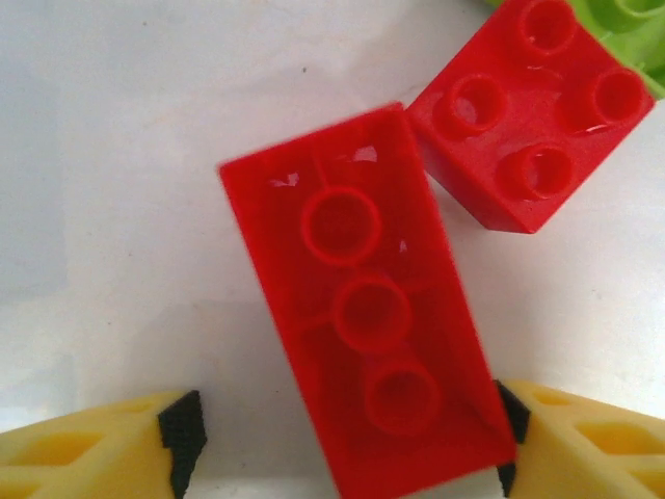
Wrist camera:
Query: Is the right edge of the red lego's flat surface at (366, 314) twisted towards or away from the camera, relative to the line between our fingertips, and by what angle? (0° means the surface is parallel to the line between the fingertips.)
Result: Away by 2°.
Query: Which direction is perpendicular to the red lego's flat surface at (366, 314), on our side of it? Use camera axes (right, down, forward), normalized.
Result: [0.02, 0.05, -1.00]
